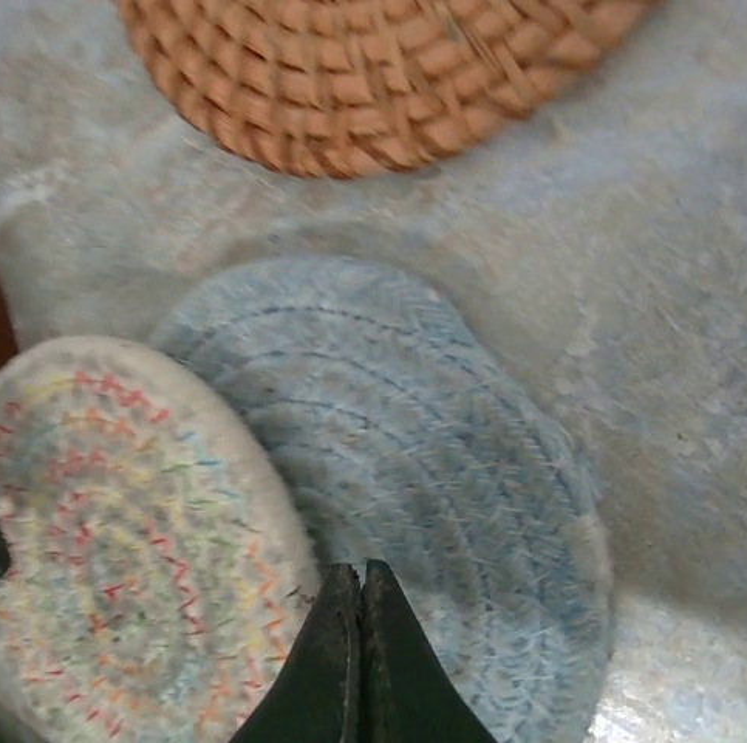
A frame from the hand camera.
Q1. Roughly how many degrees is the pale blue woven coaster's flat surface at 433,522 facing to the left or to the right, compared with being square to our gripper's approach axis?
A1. To the left by 27 deg.

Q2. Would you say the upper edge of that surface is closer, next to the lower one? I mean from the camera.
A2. Yes.

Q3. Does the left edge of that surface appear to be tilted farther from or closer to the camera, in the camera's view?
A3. Farther from the camera.

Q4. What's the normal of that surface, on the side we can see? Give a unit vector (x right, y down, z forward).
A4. [-0.41, 0.17, -0.89]

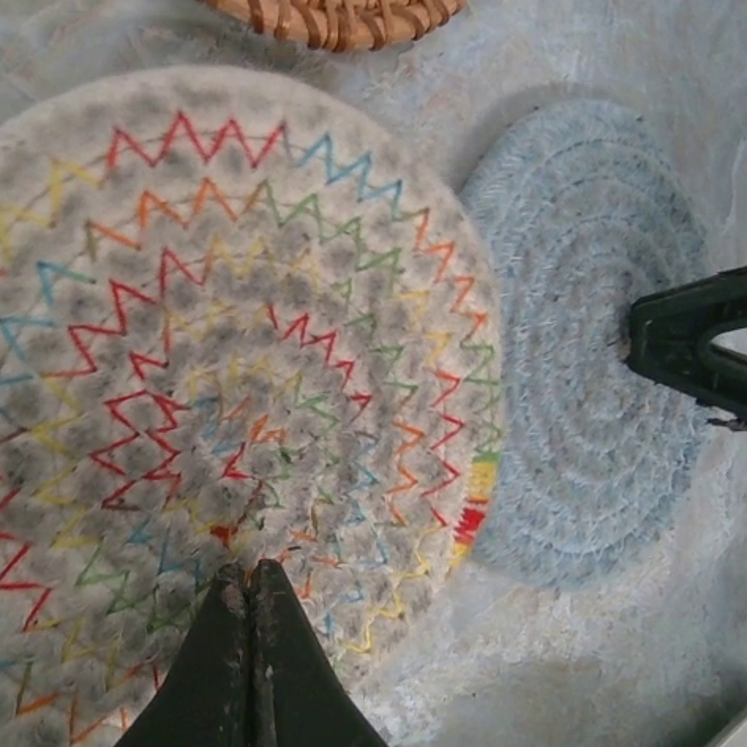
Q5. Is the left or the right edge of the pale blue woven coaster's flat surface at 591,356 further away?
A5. The right edge.

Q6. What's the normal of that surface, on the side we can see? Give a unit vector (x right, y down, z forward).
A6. [0.65, 0.06, -0.76]

